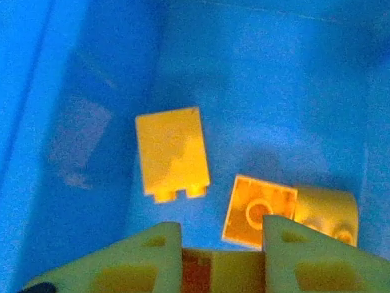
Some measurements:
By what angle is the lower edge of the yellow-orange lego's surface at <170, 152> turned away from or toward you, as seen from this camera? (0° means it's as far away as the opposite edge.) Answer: 4 degrees toward
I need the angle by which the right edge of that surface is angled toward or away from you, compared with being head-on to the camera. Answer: 5 degrees toward
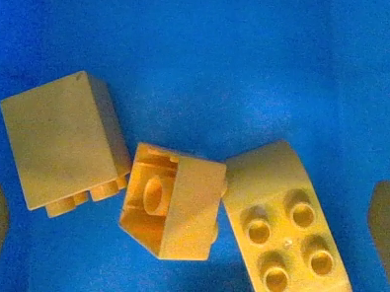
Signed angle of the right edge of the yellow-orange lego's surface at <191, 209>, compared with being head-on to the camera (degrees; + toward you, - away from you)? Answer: -33
